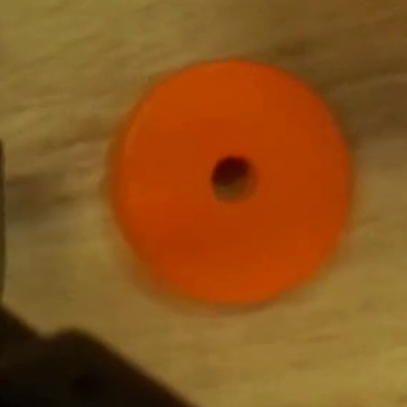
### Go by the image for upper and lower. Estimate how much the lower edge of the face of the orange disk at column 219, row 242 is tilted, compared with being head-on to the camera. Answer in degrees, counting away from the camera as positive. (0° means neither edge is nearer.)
3

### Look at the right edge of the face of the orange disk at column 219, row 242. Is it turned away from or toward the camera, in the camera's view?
away

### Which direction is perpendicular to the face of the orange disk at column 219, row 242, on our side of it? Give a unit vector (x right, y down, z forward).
x=0.16, y=0.02, z=-0.99

